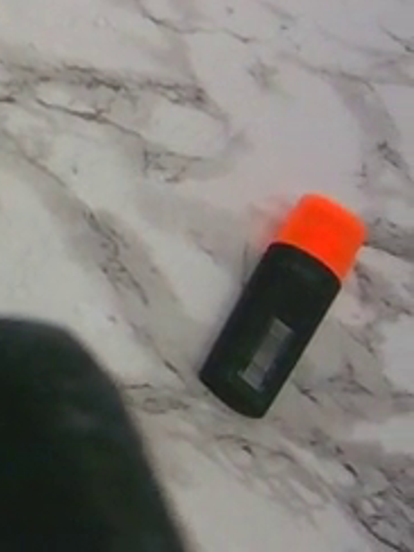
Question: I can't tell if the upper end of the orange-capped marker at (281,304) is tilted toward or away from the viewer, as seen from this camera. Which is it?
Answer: away from the viewer

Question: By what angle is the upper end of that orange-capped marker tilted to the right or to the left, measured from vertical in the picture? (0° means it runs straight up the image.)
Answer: 29 degrees to the right

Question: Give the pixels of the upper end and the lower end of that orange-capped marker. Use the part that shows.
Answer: (339,202) and (225,404)

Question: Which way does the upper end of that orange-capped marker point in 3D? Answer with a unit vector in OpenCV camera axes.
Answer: [0.39, -0.71, 0.59]

